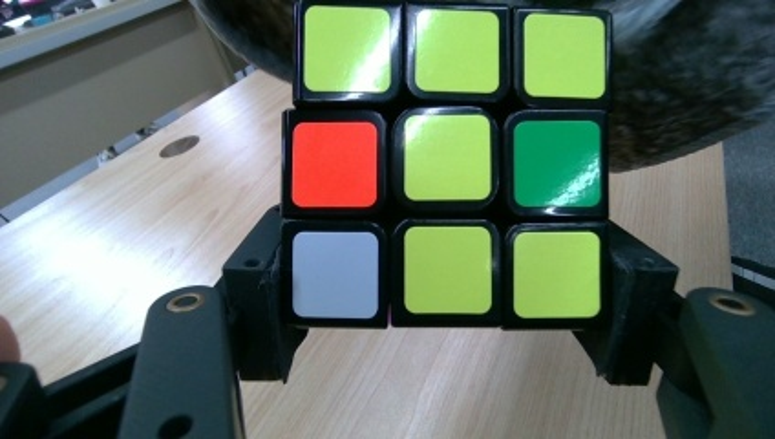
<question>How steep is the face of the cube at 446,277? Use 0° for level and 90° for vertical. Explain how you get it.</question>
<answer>Normal (right, down, forward): x=-0.04, y=0.01, z=-1.00
Up: x=-0.21, y=-0.75, z=-0.63
Result: 52 deg</answer>
